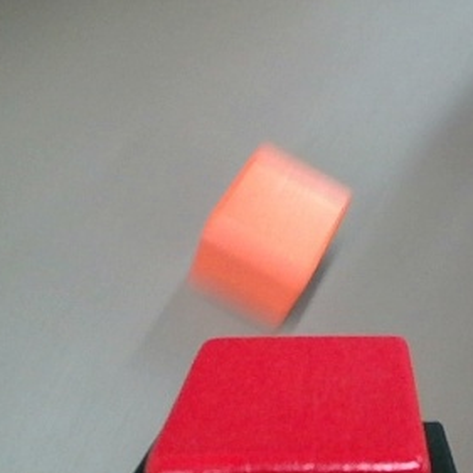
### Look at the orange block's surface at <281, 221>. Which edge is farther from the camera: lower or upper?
Upper

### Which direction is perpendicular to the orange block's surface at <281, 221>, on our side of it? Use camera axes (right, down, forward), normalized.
[0.18, -0.45, -0.88]

